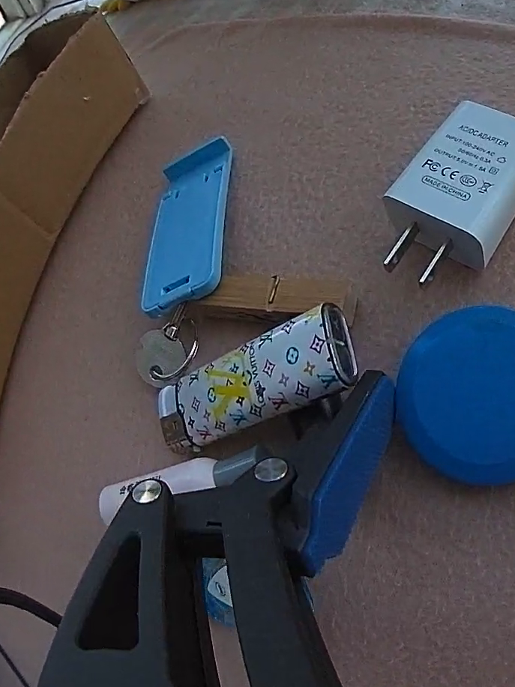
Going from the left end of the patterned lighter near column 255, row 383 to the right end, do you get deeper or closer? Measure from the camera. Closer.
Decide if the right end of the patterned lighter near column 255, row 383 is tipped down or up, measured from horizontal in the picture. Up.
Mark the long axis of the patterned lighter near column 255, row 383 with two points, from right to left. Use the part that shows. column 355, row 338 and column 158, row 426
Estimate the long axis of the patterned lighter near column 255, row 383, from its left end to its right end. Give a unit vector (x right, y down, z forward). (0.69, -0.34, -0.63)
